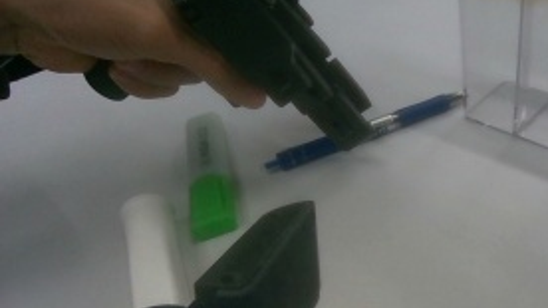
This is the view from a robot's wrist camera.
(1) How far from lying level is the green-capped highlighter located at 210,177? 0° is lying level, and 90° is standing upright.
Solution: 1 deg
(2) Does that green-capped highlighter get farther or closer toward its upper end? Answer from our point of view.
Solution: Farther
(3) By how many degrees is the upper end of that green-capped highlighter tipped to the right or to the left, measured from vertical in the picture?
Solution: To the left by 7 deg
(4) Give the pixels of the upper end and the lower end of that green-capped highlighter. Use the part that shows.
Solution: 202,114 and 217,238
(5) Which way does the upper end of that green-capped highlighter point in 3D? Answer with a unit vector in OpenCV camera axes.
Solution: [-0.15, -0.56, 0.81]
